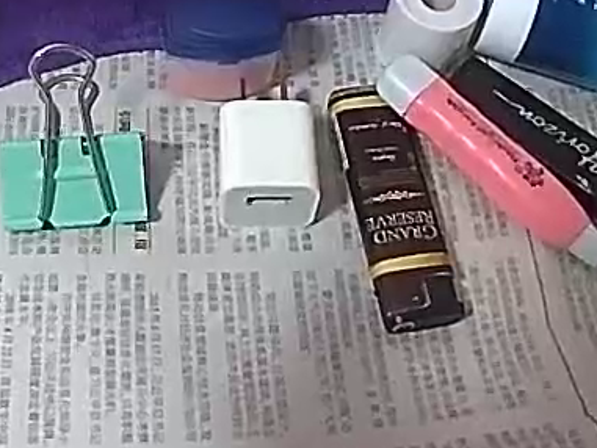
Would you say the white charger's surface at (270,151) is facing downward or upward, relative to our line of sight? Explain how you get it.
Normal (right, down, forward): [0.06, -0.41, -0.91]
Result: up

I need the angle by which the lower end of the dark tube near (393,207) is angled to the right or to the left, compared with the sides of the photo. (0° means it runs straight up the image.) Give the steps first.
Ends: lower (428,332); upper (357,82)
Result: 16° right

